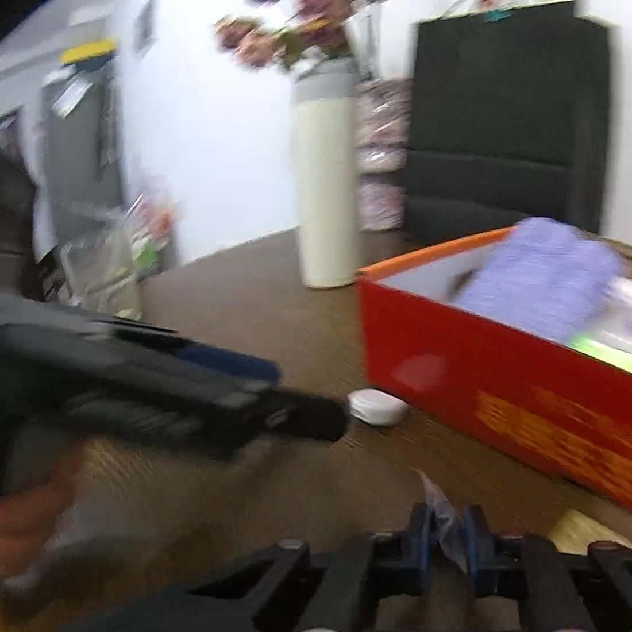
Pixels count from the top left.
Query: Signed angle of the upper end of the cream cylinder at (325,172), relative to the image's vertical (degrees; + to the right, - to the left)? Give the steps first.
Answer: Ends: upper (325,59); lower (331,287)
Result: -2
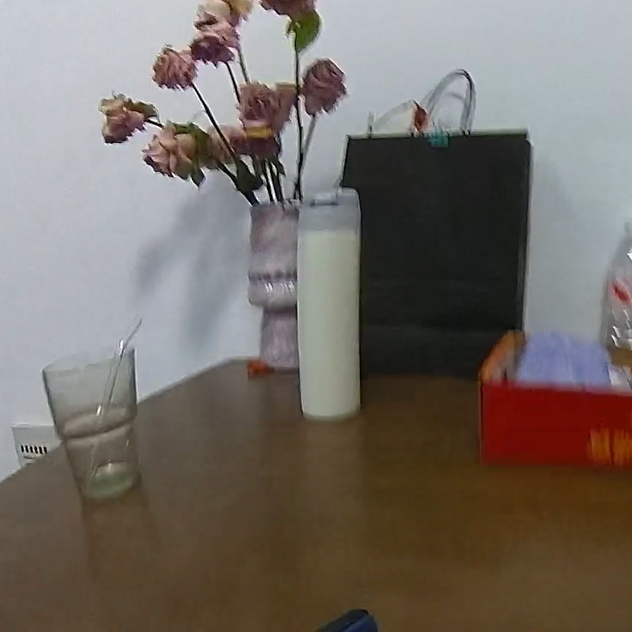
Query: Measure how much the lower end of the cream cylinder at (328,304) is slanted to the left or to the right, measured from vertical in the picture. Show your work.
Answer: Ends: lower (335,419); upper (328,190)
Result: to the right by 2°
